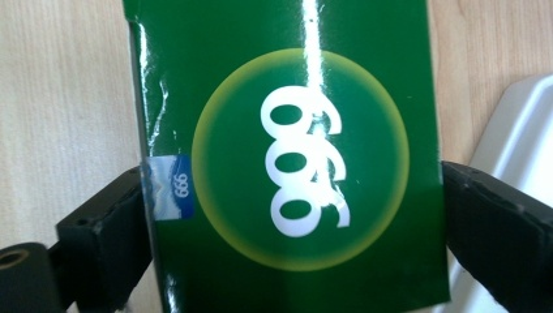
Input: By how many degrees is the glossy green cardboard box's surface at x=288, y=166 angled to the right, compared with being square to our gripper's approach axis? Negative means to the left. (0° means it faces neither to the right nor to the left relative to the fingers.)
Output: 5
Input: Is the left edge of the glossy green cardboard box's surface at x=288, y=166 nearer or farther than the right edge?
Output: nearer
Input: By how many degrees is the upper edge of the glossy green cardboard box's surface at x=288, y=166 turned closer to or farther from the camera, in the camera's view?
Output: closer by 4 deg
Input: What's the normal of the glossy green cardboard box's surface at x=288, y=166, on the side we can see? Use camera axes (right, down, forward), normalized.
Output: (0.10, 0.03, -0.99)
